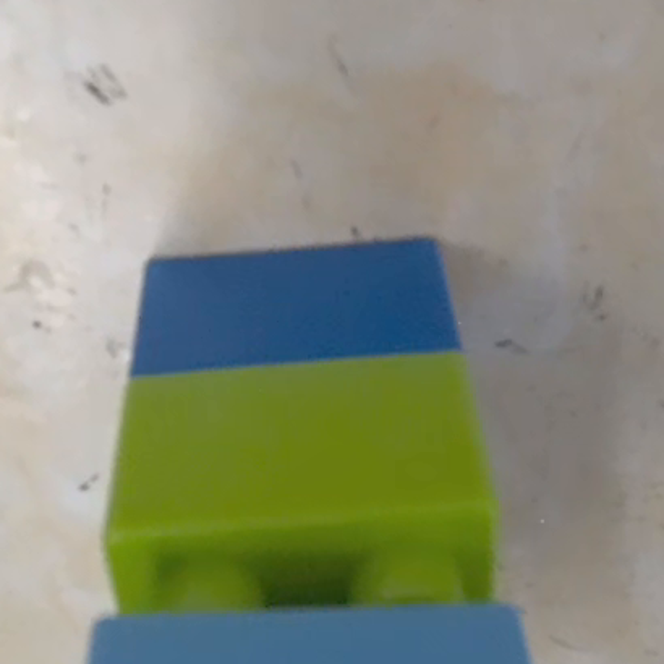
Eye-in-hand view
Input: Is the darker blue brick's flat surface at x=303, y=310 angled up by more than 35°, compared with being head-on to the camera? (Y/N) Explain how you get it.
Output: Normal (right, down, forward): x=-0.03, y=-0.78, z=-0.62
Result: Y
